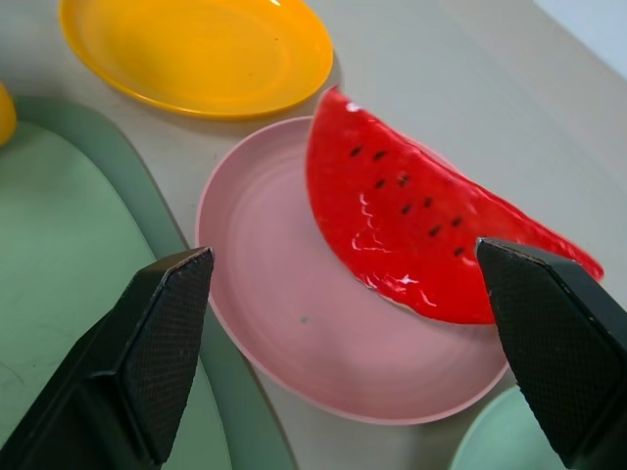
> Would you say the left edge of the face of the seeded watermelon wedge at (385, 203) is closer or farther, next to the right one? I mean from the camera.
Farther
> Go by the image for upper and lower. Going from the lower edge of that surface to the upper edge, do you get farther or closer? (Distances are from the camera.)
Closer
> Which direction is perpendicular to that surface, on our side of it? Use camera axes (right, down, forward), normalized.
x=-0.36, y=0.28, z=-0.89
